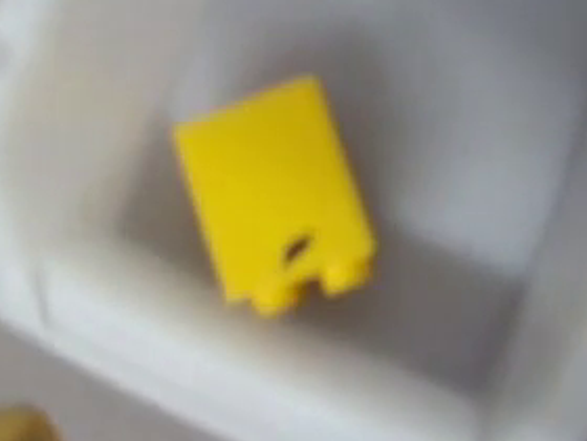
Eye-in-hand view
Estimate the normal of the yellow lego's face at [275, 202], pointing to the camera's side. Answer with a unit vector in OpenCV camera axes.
x=-0.16, y=-0.01, z=-0.99

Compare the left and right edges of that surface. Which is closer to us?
the right edge

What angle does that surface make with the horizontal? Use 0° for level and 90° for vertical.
1 degree

